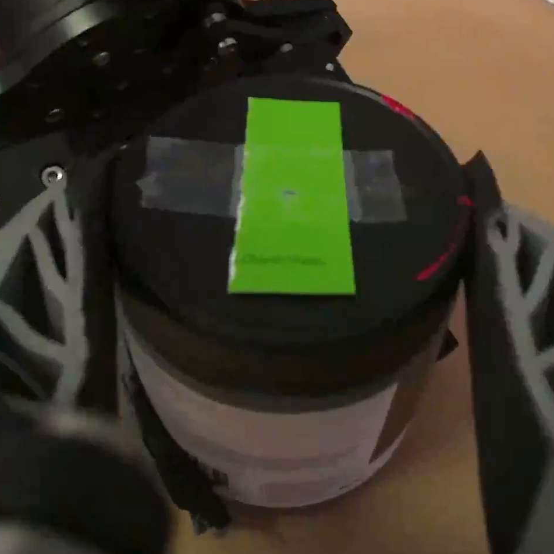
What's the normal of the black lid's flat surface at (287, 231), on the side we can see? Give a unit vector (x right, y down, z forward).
[0.04, -0.50, -0.86]
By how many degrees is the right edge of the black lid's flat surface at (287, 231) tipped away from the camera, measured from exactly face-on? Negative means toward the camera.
4
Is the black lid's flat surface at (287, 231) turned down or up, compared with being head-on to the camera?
Up.
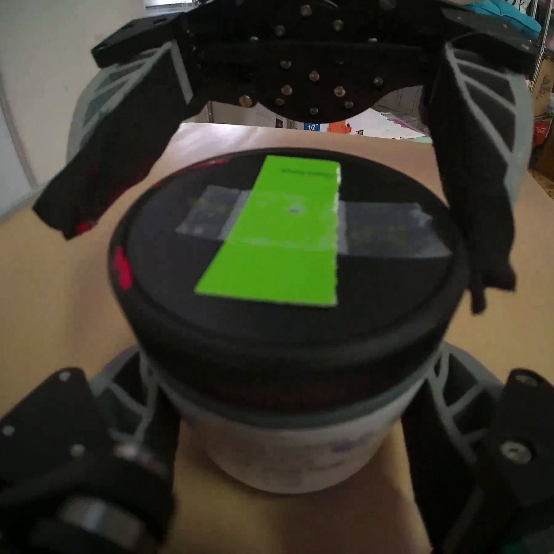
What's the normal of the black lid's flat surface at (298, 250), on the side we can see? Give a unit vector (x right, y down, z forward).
[-0.02, -0.64, -0.77]
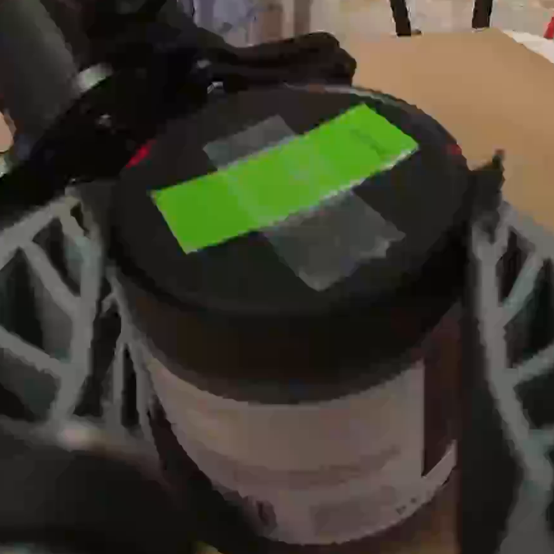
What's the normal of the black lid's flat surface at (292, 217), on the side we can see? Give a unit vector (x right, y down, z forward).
[-0.10, -0.58, -0.81]
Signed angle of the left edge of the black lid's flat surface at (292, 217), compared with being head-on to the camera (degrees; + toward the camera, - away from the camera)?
-6
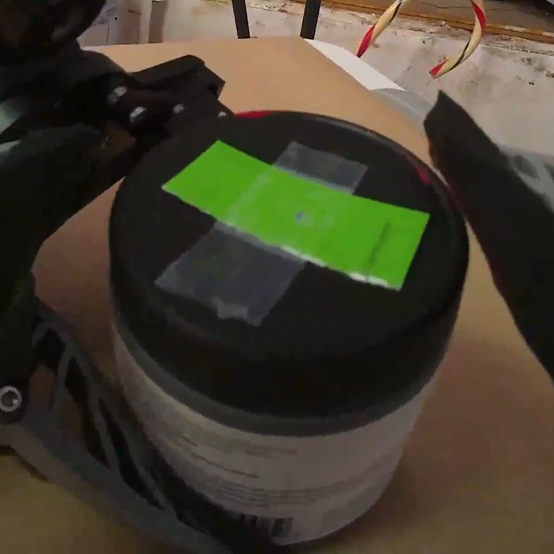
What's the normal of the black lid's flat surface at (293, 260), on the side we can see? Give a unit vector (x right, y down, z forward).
[0.06, -0.62, -0.79]
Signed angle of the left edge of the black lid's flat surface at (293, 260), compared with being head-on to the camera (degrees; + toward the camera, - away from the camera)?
5
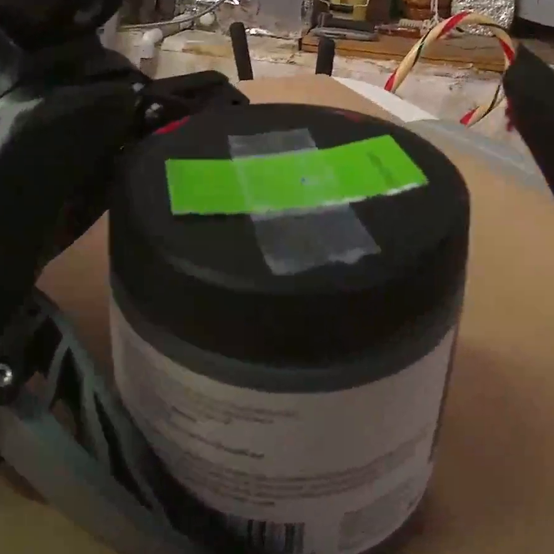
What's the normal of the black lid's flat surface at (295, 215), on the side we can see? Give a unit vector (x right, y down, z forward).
[0.04, -0.77, -0.63]
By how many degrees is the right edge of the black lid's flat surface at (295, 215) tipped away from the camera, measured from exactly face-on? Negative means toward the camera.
5
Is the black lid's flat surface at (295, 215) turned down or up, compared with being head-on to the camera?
Up.
